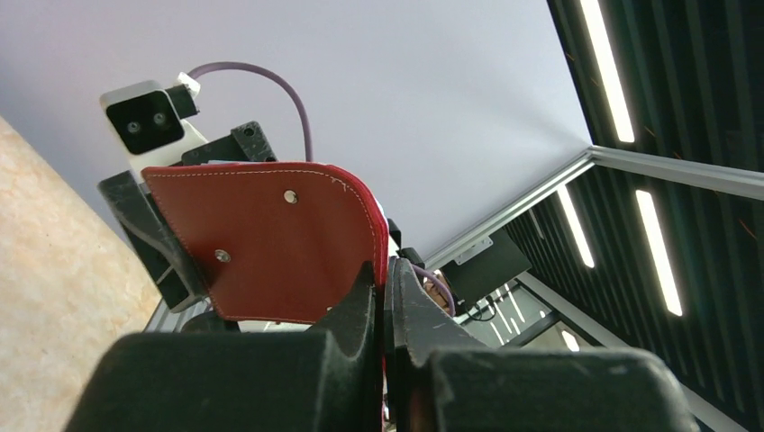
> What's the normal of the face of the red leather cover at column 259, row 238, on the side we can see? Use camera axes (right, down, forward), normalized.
x=-0.34, y=0.52, z=-0.78
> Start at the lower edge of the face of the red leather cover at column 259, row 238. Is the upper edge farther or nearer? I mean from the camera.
nearer
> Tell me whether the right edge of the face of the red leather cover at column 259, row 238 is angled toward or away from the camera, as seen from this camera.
toward
